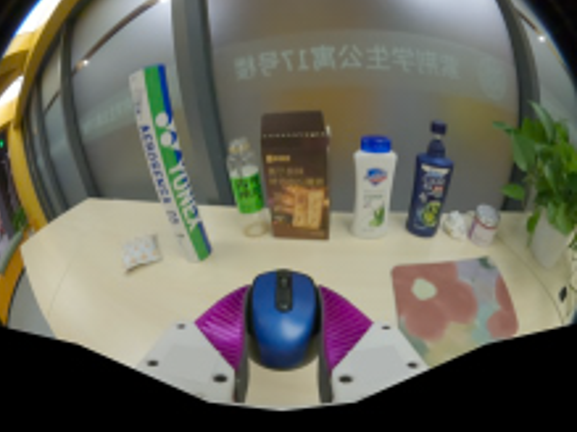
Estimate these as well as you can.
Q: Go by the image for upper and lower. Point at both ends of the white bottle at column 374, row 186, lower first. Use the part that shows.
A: column 368, row 238 and column 376, row 135
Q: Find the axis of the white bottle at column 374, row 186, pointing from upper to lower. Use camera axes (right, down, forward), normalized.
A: (0.08, 0.85, 0.51)
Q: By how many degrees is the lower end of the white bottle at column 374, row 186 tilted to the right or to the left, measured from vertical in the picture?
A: Left by 5 degrees
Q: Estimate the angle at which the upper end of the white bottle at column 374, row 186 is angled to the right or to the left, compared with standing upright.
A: Right by 1 degree
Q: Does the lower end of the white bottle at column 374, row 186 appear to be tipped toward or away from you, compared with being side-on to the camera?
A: Away
